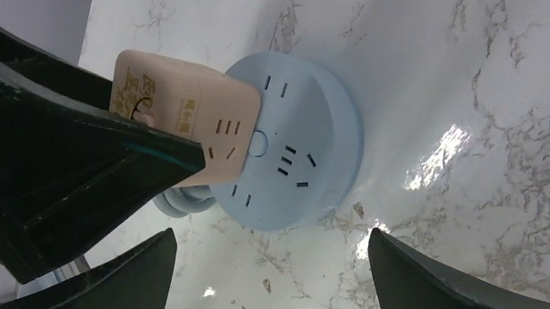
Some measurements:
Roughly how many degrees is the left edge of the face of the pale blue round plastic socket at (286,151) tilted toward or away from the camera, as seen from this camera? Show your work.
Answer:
Normal (right, down, forward): [-0.63, 0.00, -0.78]
Result: away from the camera by 37°
